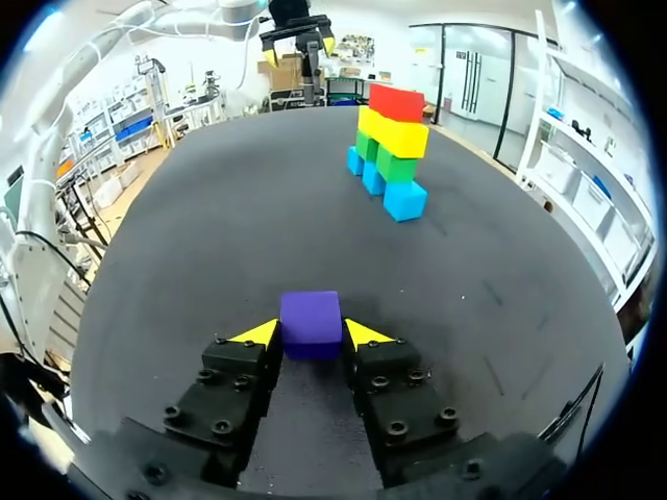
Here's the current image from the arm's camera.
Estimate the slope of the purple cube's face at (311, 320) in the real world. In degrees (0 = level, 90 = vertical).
5 degrees.
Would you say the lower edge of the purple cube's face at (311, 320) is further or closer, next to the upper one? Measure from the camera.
Closer.
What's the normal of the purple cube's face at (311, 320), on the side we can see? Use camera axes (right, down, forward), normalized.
[0.05, -0.62, -0.78]
